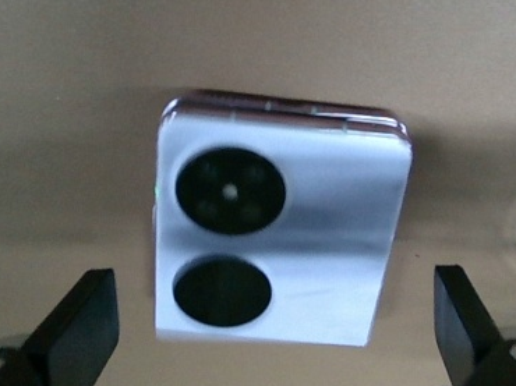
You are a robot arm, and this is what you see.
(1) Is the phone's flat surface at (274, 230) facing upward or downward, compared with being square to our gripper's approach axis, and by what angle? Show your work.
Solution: Normal (right, down, forward): [-0.05, 0.57, -0.82]
Fingers: [0.09, -0.32, 0.95]
Result: Down by 16°
